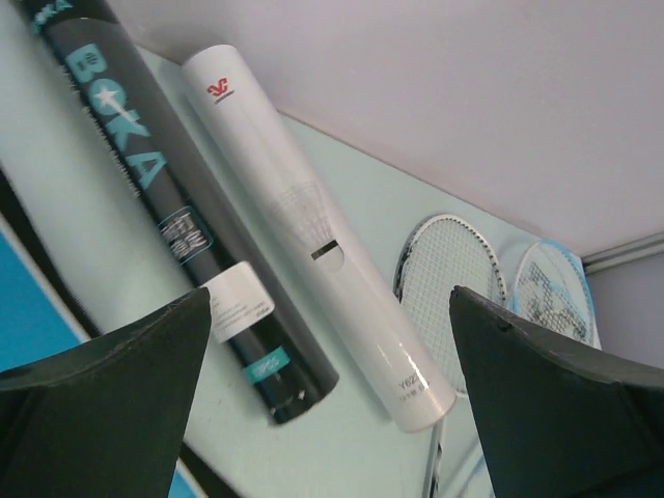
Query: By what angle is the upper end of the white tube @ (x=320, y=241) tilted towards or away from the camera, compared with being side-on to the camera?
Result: 5 deg away
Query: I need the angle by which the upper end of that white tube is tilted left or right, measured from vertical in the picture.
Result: 32 deg left
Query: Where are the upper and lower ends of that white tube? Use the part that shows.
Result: (x=201, y=51) and (x=434, y=423)
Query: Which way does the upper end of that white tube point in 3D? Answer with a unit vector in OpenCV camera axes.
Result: (-0.53, -0.85, 0.03)
